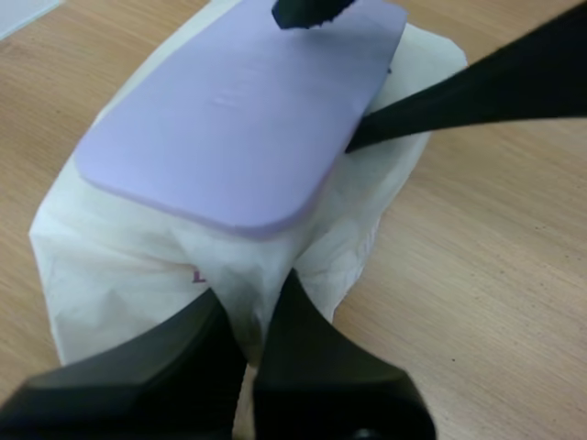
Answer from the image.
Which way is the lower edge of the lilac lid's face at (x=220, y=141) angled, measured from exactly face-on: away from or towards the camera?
Towards.
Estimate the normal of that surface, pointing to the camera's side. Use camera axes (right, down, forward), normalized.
x=0.02, y=-0.47, z=-0.88
